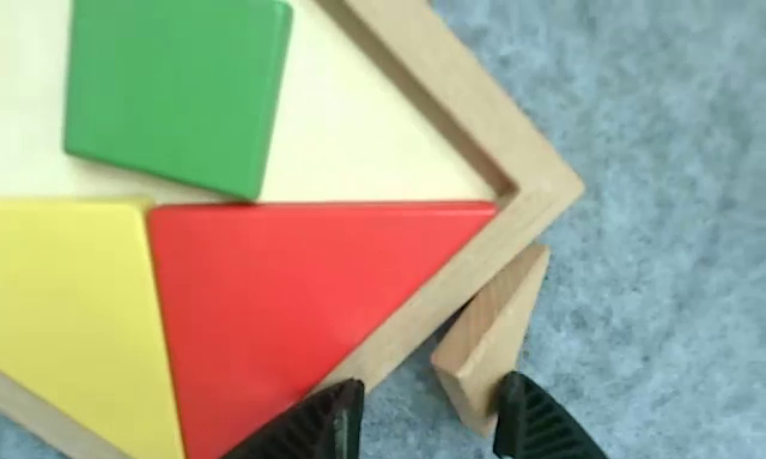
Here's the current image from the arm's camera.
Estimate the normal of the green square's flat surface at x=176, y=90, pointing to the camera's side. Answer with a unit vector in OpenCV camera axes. [0.01, 0.20, -0.98]
